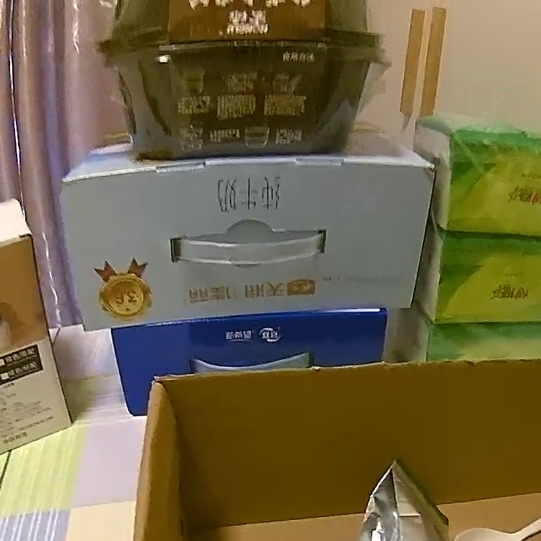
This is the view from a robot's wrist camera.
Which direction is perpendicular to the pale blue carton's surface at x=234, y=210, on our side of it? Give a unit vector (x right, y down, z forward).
[0.10, 0.39, -0.92]
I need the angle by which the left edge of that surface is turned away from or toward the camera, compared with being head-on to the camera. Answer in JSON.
{"direction": "toward", "degrees": 2}
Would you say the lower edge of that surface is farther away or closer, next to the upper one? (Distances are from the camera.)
Farther away.
